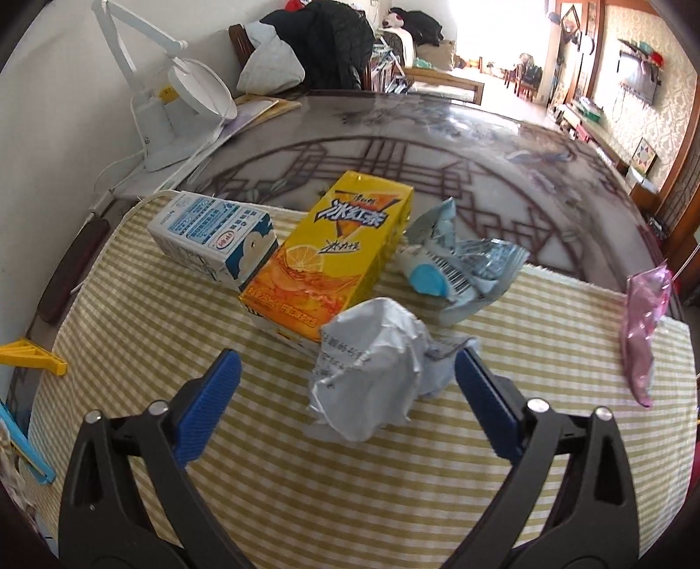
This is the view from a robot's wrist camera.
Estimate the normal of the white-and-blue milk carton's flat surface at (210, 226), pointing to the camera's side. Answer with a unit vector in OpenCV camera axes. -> x=-0.03, y=-0.56, z=-0.83
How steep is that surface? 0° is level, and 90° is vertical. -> 1°.
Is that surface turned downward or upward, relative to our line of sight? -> Up.
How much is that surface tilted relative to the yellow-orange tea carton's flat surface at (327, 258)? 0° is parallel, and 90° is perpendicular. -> 1°.
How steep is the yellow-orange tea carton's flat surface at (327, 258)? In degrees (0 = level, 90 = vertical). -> 1°.
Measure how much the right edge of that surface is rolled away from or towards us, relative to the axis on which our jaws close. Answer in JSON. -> {"direction": "towards", "degrees": 4}
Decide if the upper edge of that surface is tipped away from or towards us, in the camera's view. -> Away.
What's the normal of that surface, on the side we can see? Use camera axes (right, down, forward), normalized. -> x=-0.05, y=-0.55, z=-0.83
